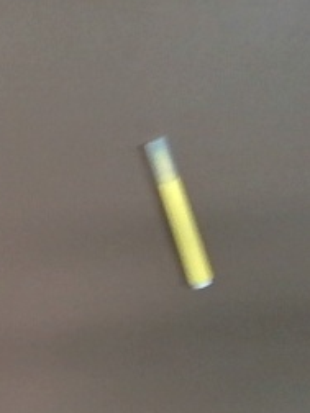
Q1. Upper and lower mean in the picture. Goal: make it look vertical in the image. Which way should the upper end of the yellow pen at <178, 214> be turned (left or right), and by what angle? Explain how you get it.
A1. Ends: upper <152, 140>; lower <204, 288>
Result: Turn it right by 20 deg

